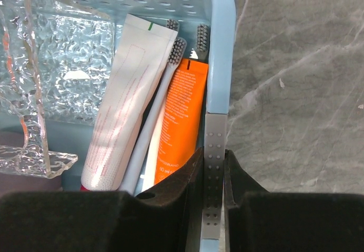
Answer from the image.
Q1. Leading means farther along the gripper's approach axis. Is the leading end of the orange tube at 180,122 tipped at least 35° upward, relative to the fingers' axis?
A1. Yes.

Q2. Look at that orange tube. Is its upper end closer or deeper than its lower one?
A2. Closer.

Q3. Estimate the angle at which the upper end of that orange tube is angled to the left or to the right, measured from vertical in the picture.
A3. 13° right.

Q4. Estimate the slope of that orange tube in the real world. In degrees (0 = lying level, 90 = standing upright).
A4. 2°.

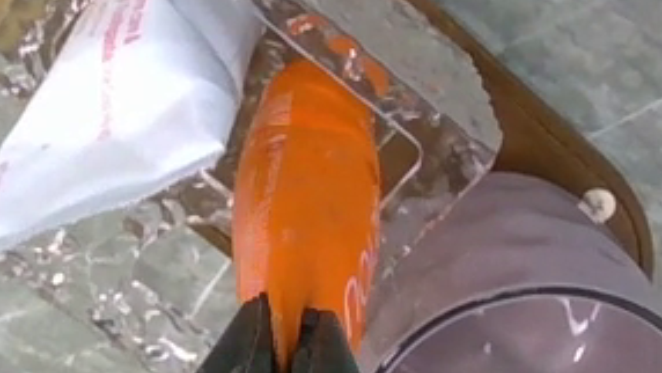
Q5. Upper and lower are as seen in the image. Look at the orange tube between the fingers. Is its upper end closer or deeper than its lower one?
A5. Deeper.

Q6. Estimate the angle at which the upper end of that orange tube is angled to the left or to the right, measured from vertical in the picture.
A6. 0°.

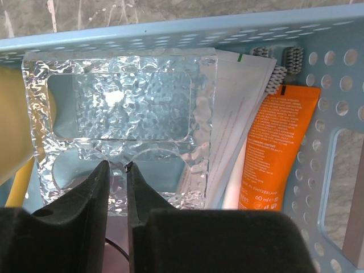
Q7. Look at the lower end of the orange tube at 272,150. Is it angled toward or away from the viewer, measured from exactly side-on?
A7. Away.

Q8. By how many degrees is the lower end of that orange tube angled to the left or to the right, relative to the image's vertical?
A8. 16° left.

